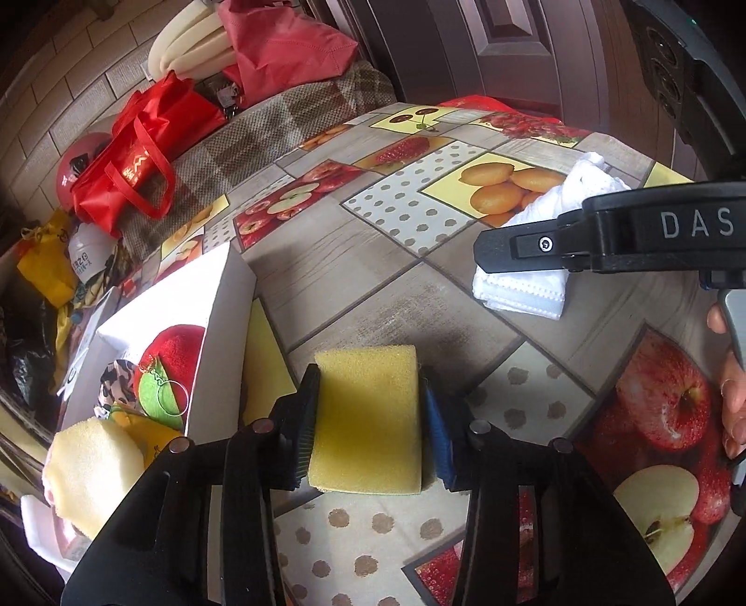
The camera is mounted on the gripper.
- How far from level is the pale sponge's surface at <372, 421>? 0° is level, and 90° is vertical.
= 16°
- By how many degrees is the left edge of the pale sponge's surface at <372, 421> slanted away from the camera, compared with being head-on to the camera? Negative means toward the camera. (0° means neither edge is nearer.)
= 8
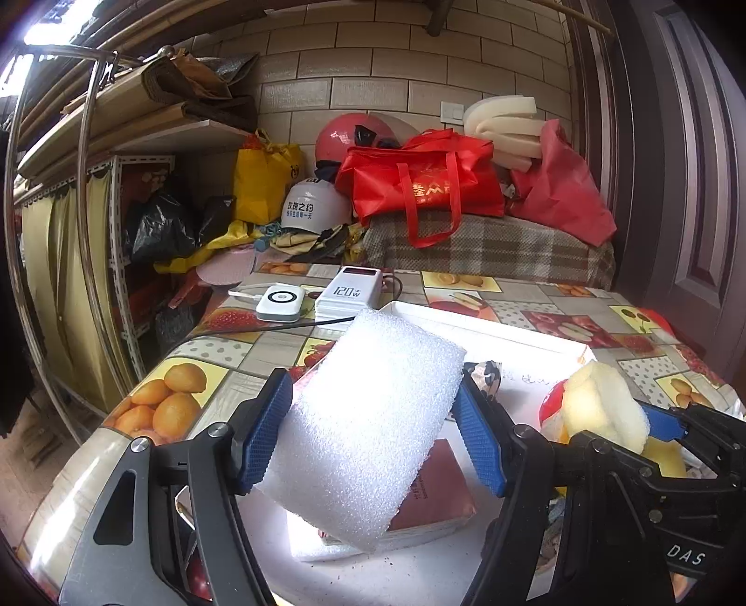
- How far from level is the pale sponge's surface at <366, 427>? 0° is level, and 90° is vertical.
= 32°
